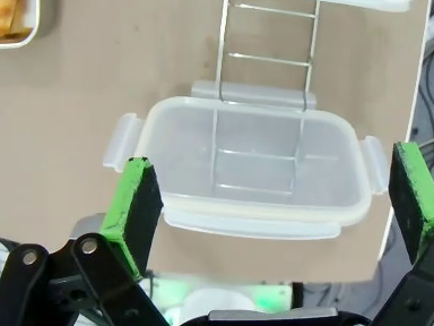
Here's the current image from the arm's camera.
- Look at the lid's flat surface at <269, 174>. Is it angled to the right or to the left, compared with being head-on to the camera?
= Right.
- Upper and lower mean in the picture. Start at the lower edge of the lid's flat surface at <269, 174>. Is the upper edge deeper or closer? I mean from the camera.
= Deeper.
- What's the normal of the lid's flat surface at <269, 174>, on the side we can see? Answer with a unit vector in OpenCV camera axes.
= (0.08, -0.77, -0.63)
